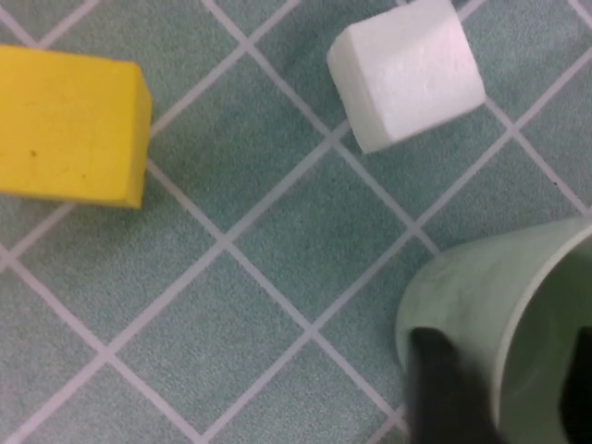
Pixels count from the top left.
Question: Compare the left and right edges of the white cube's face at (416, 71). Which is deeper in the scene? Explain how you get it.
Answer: Normal (right, down, forward): (0.24, -0.04, -0.97)
Result: Right

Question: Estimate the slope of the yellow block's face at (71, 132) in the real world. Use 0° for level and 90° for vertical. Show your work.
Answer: Normal (right, down, forward): (0.13, -0.06, -0.99)
Up: (0.15, -0.08, -0.99)
Result: 2°

